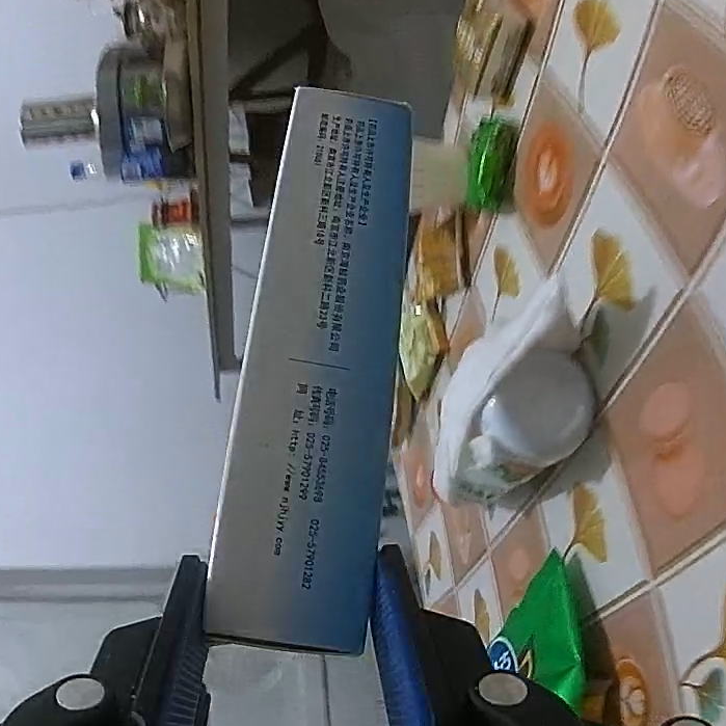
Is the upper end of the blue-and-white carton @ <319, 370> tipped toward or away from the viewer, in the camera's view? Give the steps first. Ends: upper <355, 93>; lower <280, 648>
Axis, lower to upper (right, down, forward): x=0.10, y=-0.91, z=0.41
Result: Away.
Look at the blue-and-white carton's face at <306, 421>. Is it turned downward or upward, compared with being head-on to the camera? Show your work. Normal (right, down, forward): x=0.15, y=-0.39, z=-0.91
Result: Up.
